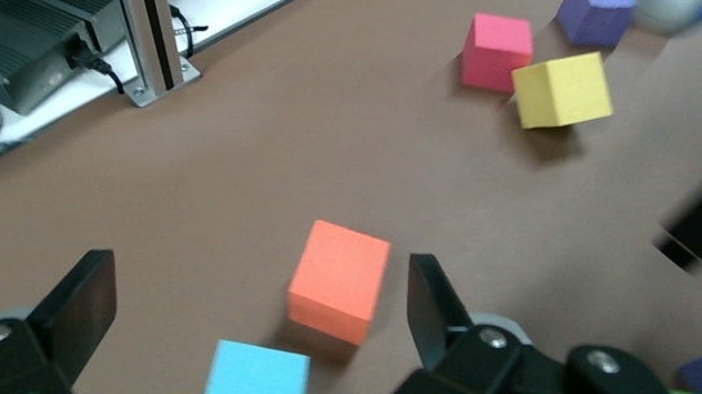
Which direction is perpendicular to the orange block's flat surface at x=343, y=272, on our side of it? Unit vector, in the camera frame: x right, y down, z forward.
(0.09, -0.52, -0.85)

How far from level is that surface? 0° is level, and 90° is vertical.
1 degree

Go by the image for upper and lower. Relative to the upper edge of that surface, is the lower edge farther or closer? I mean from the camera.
Closer

